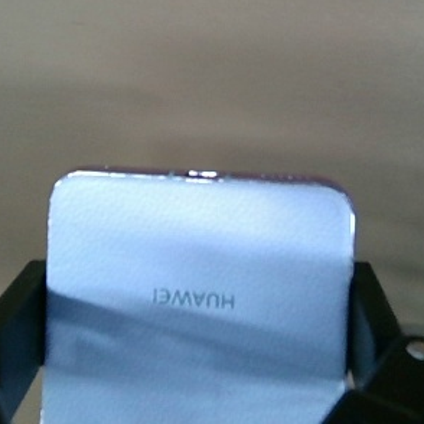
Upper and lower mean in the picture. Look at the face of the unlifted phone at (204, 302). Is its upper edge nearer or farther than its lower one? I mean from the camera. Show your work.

Normal (right, down, forward): (-0.09, 0.24, -0.97)
Result: nearer

